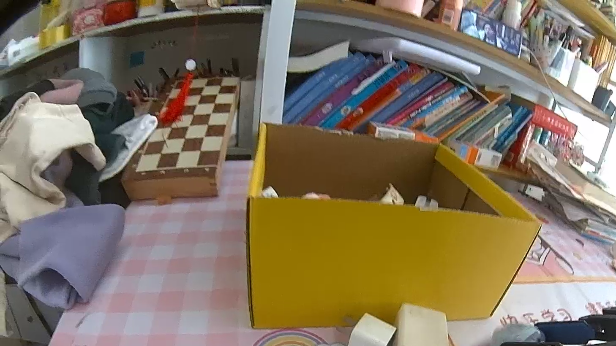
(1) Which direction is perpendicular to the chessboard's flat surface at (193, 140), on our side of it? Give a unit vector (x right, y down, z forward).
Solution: x=0.13, y=-0.68, z=-0.72
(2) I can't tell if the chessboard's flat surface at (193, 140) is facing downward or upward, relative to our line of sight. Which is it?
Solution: Up.
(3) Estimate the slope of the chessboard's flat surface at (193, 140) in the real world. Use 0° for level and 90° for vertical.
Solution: 25 degrees.
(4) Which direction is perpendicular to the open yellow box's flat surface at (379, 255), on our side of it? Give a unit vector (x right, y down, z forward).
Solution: x=0.09, y=0.38, z=-0.92
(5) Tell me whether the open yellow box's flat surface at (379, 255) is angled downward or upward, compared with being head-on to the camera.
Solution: Down.
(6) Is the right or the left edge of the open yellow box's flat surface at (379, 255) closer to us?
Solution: Left.
